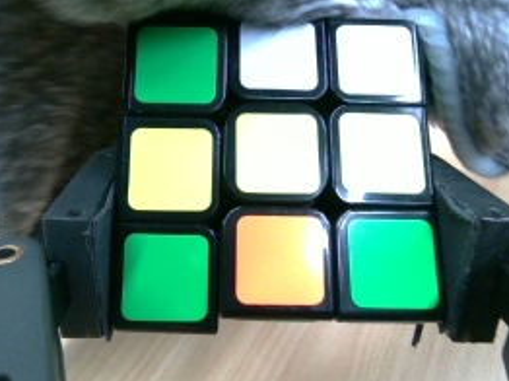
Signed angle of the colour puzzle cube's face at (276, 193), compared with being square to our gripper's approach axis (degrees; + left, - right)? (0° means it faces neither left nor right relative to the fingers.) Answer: 1
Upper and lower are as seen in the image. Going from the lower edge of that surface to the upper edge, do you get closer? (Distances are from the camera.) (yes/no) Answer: No.
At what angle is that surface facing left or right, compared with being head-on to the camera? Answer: Right by 7°.
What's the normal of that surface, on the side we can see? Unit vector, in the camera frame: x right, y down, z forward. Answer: (0.07, -0.16, -0.98)
